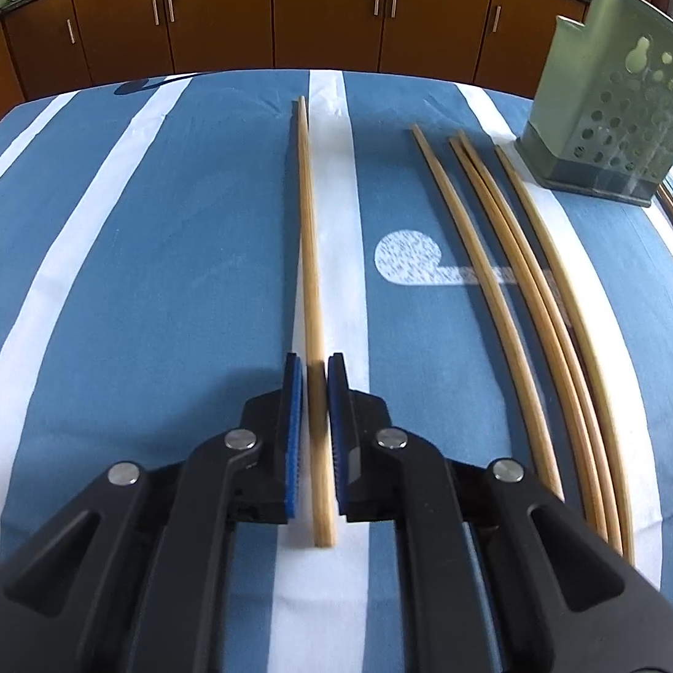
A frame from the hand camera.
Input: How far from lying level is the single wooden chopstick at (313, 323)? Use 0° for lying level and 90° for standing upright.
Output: 1°
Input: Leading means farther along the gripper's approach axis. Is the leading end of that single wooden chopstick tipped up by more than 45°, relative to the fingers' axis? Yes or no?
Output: No
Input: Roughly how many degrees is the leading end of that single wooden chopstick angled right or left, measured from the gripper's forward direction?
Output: Left by 3°
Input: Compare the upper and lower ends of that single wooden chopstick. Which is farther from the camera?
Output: The upper end
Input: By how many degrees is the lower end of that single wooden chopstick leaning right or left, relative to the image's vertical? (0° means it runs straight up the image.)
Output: Right by 3°
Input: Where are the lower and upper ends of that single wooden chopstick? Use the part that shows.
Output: (325, 547) and (301, 96)
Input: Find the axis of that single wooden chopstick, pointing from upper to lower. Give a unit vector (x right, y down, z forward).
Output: [0.08, 0.87, -0.49]
